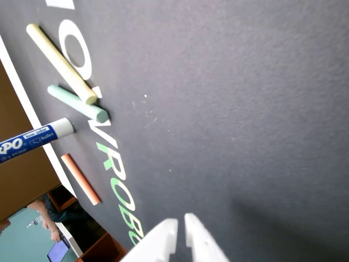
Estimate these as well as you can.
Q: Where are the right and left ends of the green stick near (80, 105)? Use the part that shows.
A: (108, 121) and (48, 86)
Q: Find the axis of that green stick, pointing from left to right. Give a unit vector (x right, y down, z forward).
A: [0.75, 0.35, -0.55]
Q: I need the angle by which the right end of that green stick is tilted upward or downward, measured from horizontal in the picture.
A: down by 30°
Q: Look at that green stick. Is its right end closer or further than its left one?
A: closer
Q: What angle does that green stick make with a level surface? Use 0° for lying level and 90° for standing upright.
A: 2°
